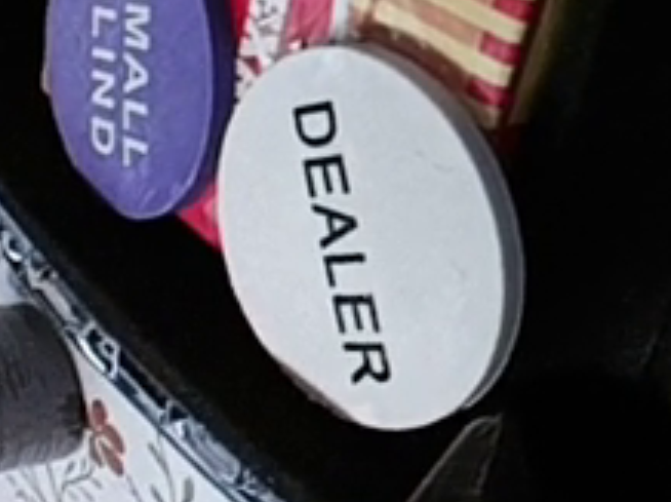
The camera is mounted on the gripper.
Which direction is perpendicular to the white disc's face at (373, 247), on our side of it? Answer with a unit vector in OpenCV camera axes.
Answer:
(-0.70, 0.22, -0.68)
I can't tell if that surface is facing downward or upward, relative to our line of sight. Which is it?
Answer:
Down.
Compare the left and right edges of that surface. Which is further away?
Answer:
Left.
